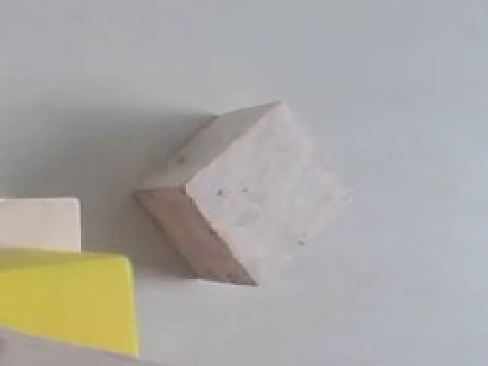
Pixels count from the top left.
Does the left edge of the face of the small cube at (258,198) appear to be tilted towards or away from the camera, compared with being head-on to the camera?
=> towards
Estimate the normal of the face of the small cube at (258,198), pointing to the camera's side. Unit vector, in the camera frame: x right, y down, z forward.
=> (0.44, -0.04, -0.89)
